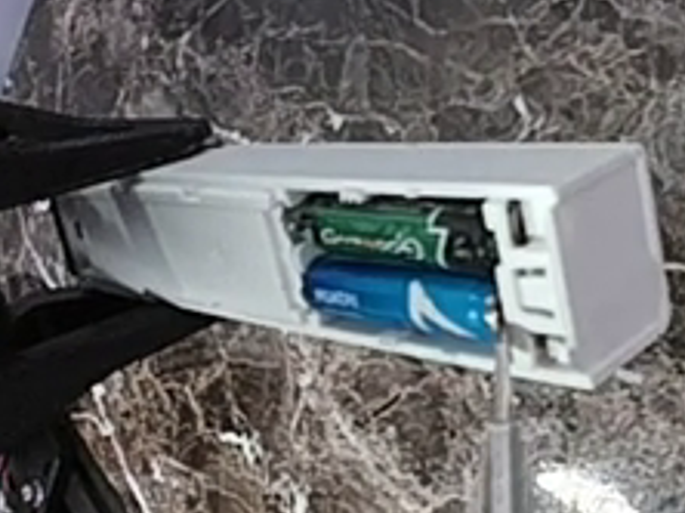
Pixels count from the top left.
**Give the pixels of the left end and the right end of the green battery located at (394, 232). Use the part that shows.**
(290, 220) and (497, 243)

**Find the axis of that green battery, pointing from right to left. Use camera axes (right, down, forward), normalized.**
(-0.65, -0.09, 0.75)

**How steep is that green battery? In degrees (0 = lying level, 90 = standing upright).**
2°.

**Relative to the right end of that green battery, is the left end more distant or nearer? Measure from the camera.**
More distant.

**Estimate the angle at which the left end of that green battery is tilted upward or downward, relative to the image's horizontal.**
Up by 6°.

